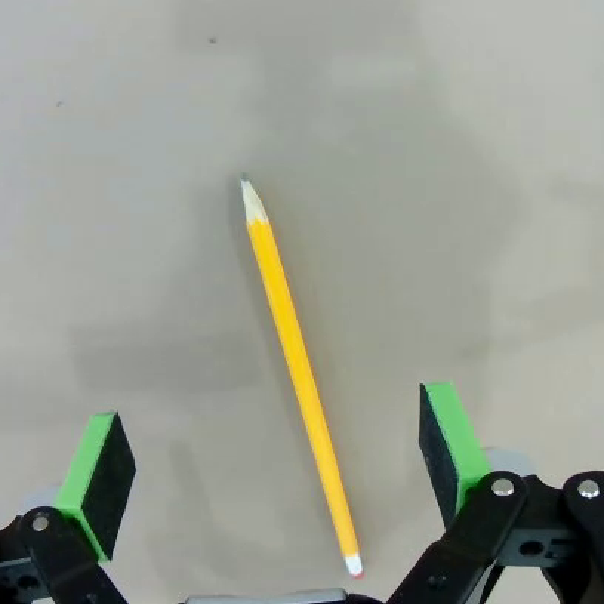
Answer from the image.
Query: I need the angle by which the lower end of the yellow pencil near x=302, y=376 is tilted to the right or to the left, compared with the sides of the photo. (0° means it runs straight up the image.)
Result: 16° to the right.
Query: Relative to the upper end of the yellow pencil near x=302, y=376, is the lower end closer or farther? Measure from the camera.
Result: Farther.
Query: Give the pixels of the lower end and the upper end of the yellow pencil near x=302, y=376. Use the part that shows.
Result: x=358, y=577 and x=244, y=176
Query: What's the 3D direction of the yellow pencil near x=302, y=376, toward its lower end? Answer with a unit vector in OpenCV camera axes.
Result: (0.25, 0.90, 0.35)
